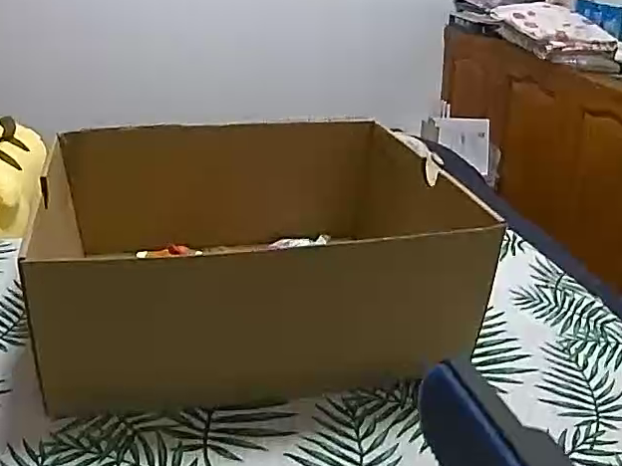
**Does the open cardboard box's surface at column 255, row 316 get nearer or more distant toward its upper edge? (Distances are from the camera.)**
Nearer

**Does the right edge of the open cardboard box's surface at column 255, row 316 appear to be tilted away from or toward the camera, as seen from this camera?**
Away from the camera

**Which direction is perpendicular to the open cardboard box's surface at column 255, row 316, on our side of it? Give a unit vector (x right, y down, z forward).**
(0.30, 0.49, -0.82)

